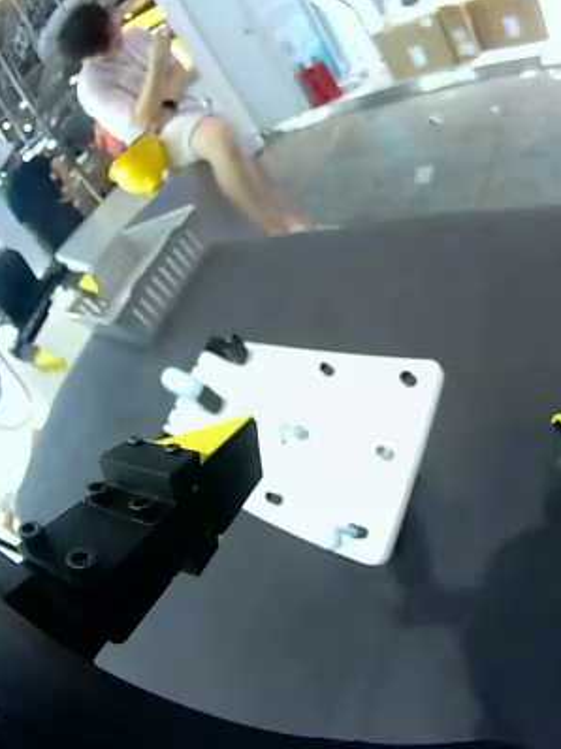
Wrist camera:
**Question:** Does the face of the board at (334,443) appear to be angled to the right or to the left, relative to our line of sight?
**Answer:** to the left

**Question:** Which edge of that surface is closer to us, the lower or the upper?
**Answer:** the lower edge

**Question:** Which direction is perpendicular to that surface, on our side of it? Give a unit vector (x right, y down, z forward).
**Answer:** [-0.59, -0.49, -0.64]

